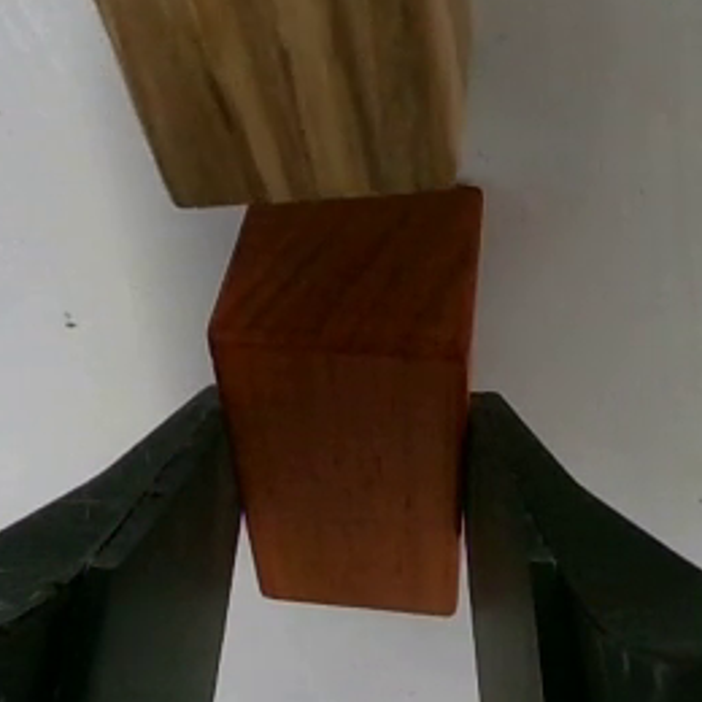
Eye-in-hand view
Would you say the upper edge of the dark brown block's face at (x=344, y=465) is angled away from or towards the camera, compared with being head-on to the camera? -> Towards the camera
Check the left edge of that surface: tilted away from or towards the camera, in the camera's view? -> Away from the camera
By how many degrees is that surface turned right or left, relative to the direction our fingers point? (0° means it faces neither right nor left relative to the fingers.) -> 8° left
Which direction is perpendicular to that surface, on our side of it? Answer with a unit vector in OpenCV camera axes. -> [-0.17, 0.73, -0.66]
